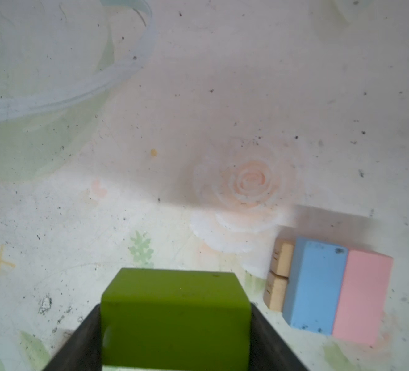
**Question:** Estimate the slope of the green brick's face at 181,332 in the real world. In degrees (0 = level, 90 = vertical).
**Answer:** 4°

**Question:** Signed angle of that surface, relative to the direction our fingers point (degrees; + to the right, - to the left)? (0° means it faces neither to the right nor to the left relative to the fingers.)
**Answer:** -4

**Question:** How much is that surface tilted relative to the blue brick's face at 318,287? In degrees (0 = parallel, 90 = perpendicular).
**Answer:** 4°

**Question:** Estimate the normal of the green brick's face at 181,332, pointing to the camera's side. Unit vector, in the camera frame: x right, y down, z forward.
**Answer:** x=0.10, y=-0.05, z=-0.99

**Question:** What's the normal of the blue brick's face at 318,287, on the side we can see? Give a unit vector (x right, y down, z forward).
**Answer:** x=0.05, y=-0.01, z=-1.00

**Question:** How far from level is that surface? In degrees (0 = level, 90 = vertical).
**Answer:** 0°

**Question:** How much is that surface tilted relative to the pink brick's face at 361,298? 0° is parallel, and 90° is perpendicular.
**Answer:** 1°

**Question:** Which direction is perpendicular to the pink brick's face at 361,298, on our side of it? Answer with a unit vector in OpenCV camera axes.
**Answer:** x=0.04, y=-0.01, z=-1.00

